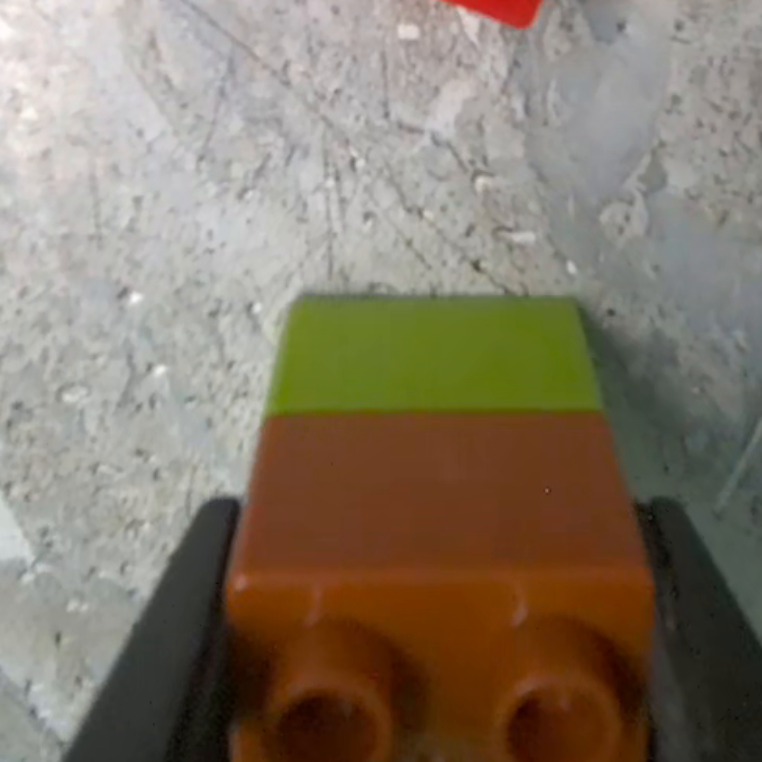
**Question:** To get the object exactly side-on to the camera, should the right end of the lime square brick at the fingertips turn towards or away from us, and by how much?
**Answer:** Turn it towards us by 4 degrees.

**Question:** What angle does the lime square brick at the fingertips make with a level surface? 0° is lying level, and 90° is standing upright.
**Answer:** 5 degrees.

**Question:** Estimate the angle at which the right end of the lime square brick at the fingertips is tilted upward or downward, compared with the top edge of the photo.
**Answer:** Up by 1 degree.

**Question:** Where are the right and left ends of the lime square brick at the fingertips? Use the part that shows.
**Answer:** (597,351) and (269,359)

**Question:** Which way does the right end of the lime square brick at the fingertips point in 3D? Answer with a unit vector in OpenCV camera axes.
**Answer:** x=1.00, y=-0.02, z=0.03

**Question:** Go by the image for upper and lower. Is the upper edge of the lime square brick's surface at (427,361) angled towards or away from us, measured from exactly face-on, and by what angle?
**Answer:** Away by 59 degrees.

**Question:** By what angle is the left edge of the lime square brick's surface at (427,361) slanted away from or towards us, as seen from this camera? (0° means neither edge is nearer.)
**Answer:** Towards by 2 degrees.

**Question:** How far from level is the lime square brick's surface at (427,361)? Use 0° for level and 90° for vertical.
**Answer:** 89 degrees.

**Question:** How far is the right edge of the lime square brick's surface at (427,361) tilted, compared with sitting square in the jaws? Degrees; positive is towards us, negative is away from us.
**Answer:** 0

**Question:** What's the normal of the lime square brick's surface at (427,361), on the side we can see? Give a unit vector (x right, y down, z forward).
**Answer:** x=0.00, y=-0.85, z=-0.53

